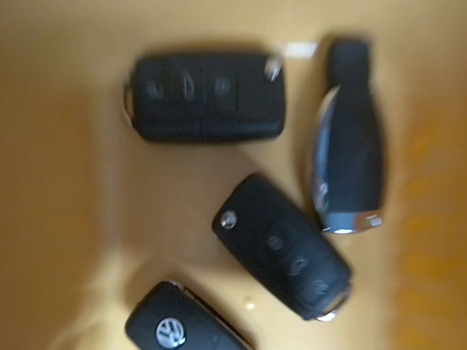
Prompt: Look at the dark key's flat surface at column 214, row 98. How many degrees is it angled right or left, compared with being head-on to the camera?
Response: 0 deg

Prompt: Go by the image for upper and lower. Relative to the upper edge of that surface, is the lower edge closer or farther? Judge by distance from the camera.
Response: closer

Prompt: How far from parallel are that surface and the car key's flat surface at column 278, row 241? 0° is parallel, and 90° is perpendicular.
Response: 5 deg

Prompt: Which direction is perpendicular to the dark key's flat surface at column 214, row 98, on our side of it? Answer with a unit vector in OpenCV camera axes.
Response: x=0.06, y=-0.20, z=-0.98

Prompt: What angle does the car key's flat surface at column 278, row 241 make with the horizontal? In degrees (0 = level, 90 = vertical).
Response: 3 deg

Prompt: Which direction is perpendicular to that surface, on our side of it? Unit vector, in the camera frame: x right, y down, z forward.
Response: x=0.01, y=-0.15, z=-0.99

